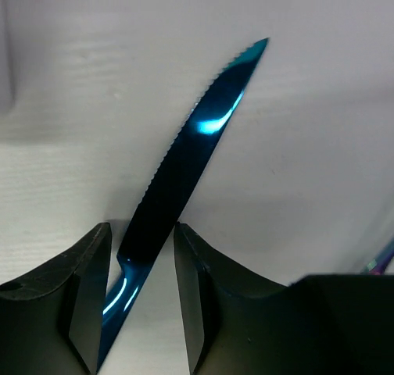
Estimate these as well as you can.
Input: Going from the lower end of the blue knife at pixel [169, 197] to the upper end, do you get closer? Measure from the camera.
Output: Yes
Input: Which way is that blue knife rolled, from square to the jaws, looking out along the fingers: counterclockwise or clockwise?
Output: Clockwise
